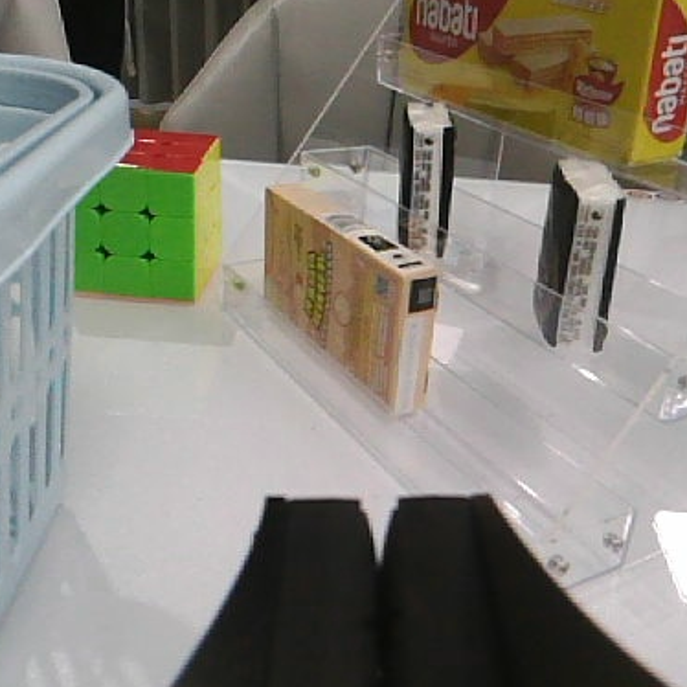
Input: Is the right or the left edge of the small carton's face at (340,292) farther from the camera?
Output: left
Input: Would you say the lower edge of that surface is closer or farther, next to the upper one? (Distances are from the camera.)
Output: farther
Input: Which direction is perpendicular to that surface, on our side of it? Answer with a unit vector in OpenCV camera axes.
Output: (-0.86, 0.18, -0.48)
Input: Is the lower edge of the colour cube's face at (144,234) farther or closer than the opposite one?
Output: farther
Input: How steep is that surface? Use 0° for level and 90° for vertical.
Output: 89°
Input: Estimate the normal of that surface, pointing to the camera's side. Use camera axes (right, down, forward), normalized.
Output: (-0.05, 0.48, -0.87)
